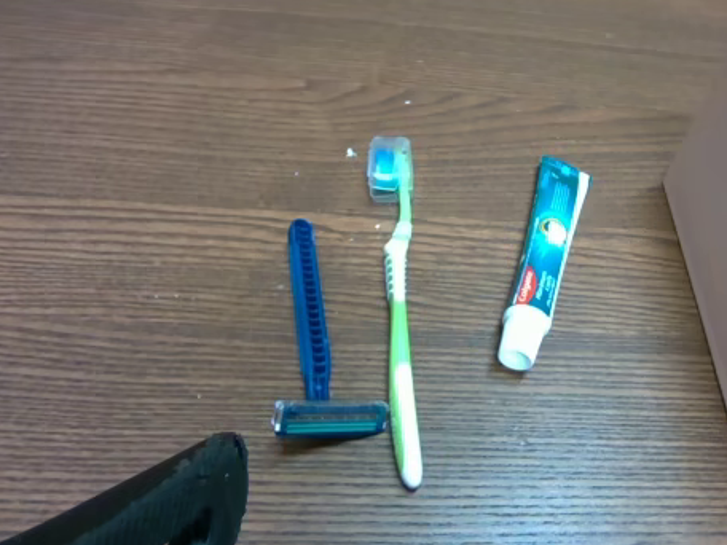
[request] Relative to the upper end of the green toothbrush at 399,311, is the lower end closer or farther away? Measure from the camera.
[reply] Closer.
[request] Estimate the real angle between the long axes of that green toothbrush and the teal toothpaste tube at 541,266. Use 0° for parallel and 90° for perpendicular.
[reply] 22°.
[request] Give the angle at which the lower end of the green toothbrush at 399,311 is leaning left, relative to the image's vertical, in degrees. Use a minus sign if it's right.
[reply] -2
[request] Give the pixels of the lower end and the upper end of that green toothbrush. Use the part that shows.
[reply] 405,491 and 393,137
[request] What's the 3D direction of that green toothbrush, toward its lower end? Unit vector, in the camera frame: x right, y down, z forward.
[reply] [-0.01, 0.80, -0.61]
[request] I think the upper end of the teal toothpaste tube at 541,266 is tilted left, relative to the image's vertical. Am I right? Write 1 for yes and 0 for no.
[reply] 0
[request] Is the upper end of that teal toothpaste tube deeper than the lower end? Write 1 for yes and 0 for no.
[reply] 1
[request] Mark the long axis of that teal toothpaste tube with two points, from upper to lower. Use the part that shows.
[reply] 567,161 and 515,370
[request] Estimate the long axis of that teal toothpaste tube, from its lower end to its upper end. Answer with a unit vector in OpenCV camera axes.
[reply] [0.39, -0.71, 0.58]
